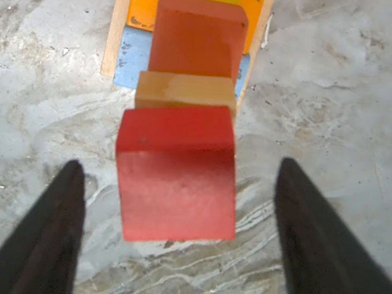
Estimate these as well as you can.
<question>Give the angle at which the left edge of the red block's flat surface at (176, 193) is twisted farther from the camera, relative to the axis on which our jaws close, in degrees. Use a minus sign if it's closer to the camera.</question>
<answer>1</answer>
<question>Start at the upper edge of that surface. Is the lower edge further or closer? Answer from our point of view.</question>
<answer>further</answer>
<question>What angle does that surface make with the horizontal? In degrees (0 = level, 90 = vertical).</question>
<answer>4 deg</answer>
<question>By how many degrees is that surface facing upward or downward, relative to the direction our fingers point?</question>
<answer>15 deg up</answer>
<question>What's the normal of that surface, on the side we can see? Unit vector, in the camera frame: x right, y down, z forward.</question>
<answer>(0.03, 0.59, -0.81)</answer>
